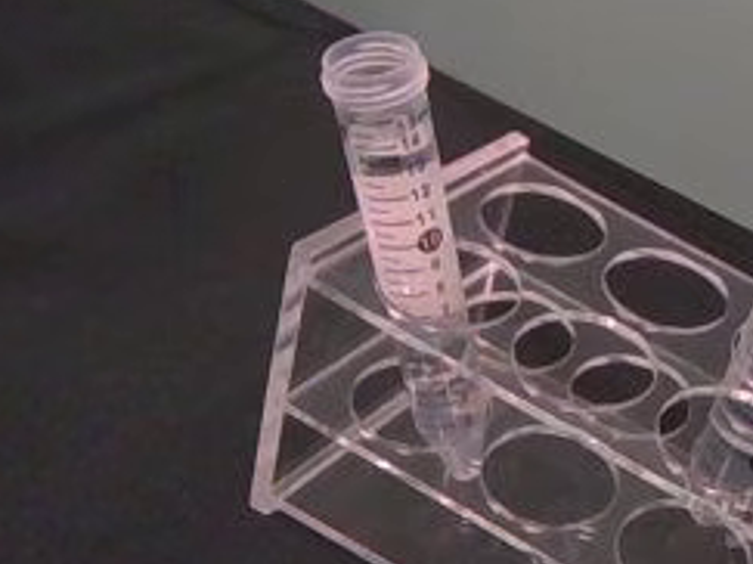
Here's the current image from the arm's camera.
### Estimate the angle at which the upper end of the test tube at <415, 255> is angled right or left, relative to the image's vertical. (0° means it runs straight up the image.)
14 degrees left

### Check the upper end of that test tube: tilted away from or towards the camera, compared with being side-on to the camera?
Towards the camera

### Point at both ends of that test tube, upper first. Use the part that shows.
<361, 34> and <469, 476>

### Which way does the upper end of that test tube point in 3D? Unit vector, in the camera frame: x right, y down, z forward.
(-0.21, -0.76, -0.61)

